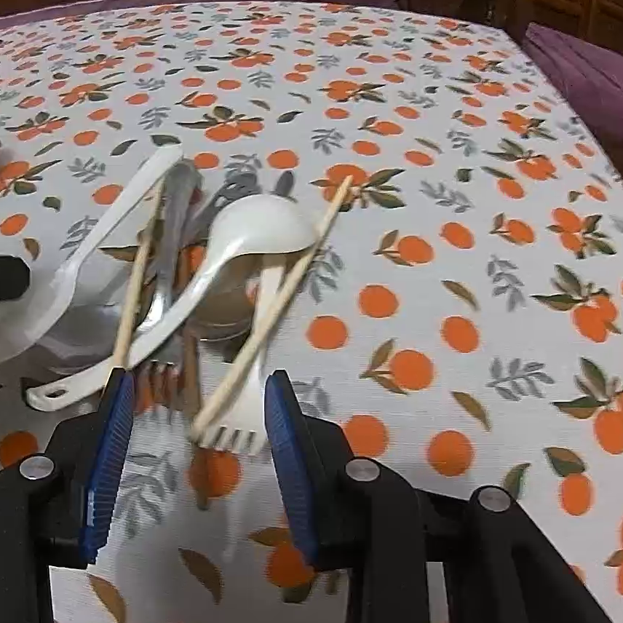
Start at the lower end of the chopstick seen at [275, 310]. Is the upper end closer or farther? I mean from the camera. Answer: Farther.
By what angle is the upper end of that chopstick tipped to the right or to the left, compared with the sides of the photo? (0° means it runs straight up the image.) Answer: 32° right.
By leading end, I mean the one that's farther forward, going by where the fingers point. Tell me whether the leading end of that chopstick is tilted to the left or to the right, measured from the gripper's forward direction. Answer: Right.
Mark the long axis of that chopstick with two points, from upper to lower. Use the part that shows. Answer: [352, 179] and [192, 438]
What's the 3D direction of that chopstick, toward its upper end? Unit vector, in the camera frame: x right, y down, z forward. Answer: [0.39, -0.71, 0.59]
